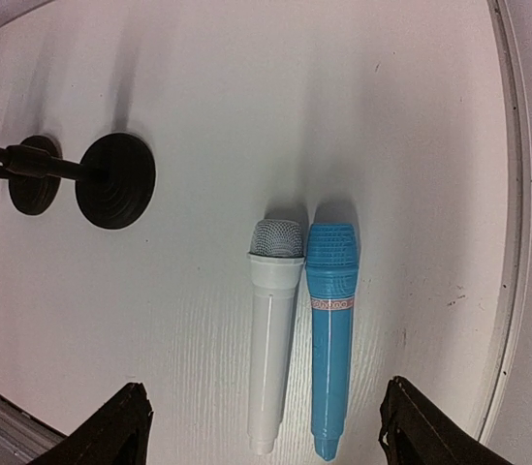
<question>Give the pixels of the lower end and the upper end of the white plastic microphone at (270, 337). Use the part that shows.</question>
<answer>(261, 455) and (278, 219)</answer>
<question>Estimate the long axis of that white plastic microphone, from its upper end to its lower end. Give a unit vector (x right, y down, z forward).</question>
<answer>[-0.06, 0.99, 0.12]</answer>
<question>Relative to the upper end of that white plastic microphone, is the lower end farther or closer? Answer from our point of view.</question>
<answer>Farther.</answer>
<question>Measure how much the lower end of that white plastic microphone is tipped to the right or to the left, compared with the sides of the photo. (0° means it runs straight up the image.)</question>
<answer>4 degrees to the left.</answer>
